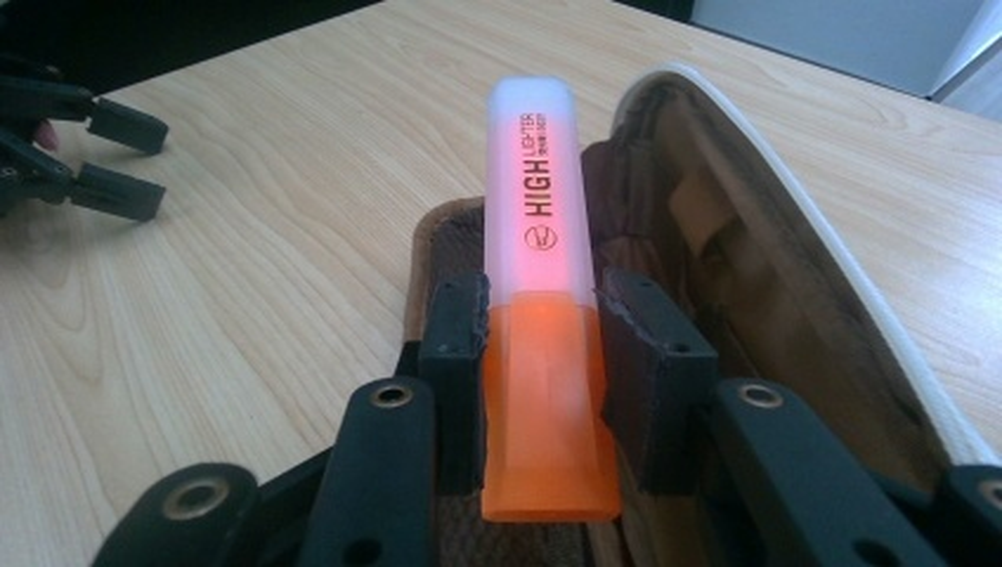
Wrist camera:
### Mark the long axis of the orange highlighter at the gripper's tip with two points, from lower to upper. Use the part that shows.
[550, 520] and [526, 77]

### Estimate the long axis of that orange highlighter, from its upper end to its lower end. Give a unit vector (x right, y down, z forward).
[0.01, 0.86, -0.51]

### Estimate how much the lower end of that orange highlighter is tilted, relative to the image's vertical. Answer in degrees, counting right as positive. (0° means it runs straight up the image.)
3

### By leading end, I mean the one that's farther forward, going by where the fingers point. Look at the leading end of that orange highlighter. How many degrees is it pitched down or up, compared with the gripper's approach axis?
up by 41°

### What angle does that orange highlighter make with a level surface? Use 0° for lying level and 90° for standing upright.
12°

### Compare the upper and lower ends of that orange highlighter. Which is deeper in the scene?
upper

